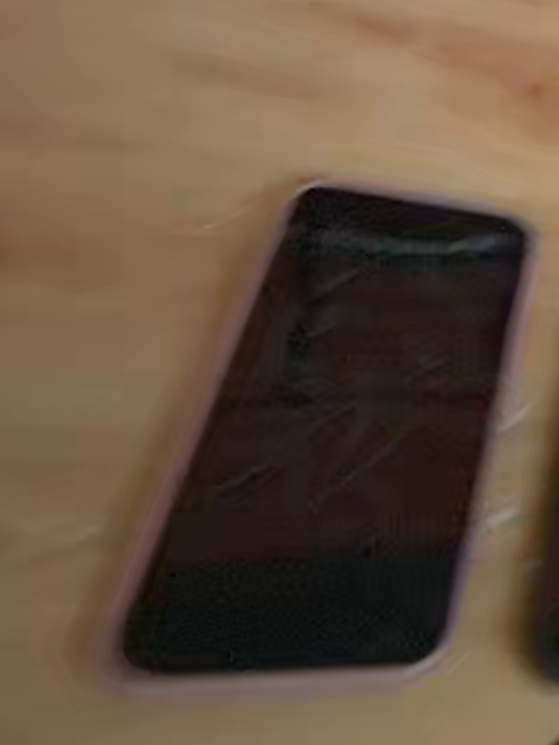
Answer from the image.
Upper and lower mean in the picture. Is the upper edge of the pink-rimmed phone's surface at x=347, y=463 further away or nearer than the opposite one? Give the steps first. Normal (right, down, forward): (0.06, -0.50, -0.86)
Result: Further away.
